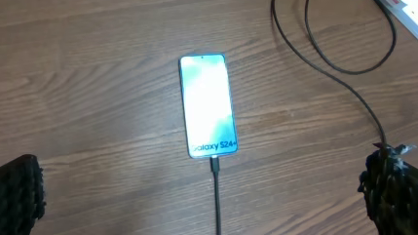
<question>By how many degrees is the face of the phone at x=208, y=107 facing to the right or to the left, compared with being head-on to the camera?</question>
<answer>11 deg right</answer>
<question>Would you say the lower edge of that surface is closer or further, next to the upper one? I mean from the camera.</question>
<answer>closer</answer>
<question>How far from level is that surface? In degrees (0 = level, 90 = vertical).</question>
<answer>1 deg</answer>
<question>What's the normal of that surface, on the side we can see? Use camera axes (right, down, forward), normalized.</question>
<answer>x=0.20, y=-0.11, z=-0.97</answer>
